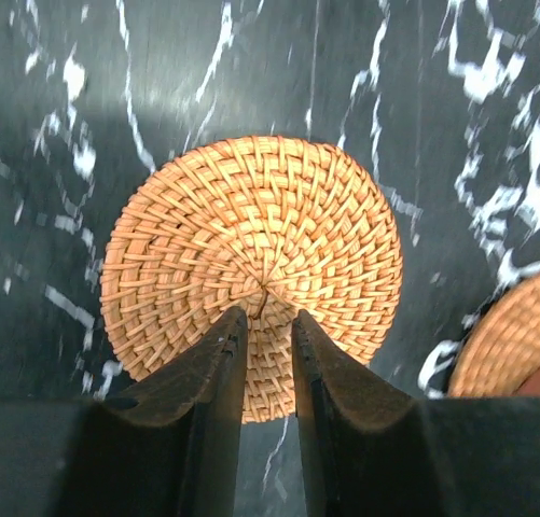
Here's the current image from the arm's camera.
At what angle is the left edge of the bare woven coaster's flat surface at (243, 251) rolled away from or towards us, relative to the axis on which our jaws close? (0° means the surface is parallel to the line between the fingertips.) 14 degrees towards us
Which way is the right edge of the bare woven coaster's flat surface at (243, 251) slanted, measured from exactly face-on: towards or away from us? away from us
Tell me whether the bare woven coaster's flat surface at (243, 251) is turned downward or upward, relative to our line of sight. downward
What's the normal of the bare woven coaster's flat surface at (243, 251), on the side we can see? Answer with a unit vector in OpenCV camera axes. x=0.23, y=0.21, z=-0.95
